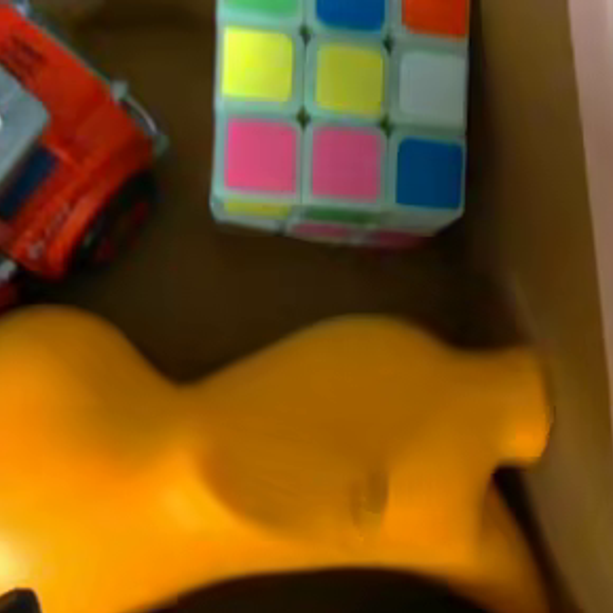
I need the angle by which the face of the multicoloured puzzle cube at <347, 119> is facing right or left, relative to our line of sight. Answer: right by 8°
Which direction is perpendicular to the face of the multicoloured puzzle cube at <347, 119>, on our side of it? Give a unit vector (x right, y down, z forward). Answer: [0.08, -0.02, -1.00]
